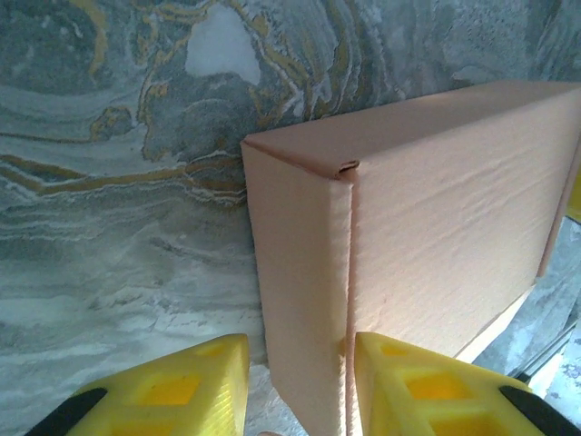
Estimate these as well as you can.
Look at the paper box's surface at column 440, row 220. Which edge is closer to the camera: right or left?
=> left
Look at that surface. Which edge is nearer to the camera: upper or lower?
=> upper
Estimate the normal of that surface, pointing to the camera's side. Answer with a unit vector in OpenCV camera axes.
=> (0.59, 0.32, -0.74)
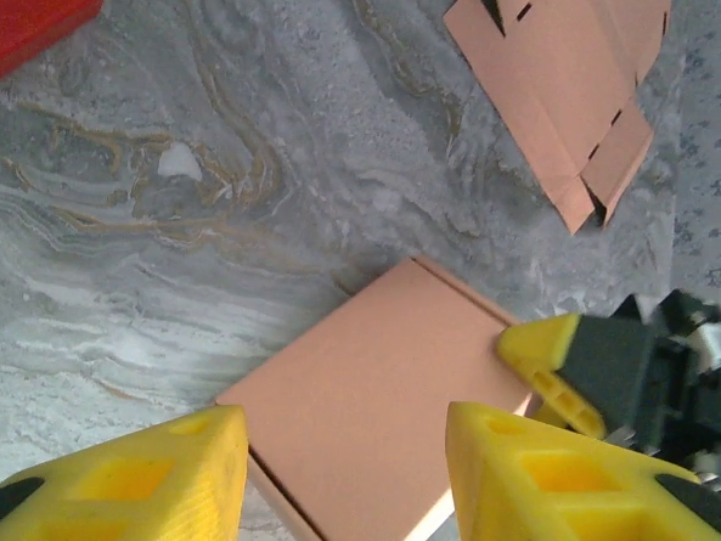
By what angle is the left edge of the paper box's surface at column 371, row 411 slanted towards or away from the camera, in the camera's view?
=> away by 2°
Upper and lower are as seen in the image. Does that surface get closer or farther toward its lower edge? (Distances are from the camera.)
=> closer
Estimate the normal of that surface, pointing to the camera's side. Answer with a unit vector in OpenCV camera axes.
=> (-0.04, -0.69, -0.73)
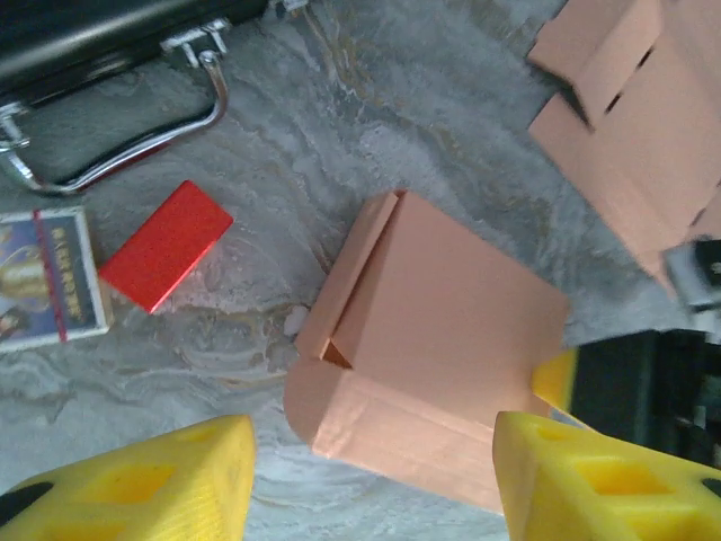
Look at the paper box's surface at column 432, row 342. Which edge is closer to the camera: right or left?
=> left
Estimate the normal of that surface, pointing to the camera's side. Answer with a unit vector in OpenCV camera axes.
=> (0.50, -0.19, -0.85)
